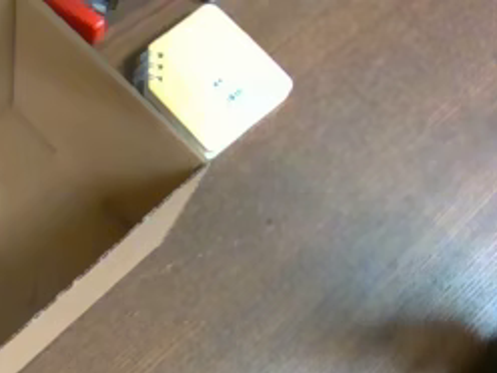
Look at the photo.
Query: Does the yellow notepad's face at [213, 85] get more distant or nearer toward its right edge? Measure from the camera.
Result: more distant
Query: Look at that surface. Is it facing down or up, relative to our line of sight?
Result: up
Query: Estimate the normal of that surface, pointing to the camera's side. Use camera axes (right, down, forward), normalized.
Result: x=0.38, y=-0.40, z=-0.83
